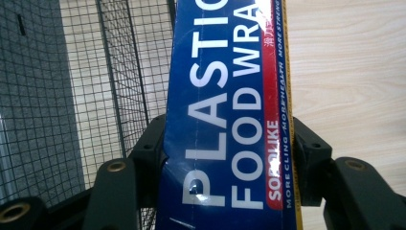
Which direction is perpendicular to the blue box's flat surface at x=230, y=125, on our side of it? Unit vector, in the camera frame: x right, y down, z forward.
[-0.14, -0.27, -0.95]

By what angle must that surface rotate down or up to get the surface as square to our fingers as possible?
Turn it 33° down.

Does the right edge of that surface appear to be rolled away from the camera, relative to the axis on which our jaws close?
Nope.

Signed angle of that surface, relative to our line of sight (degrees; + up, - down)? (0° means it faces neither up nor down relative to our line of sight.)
13

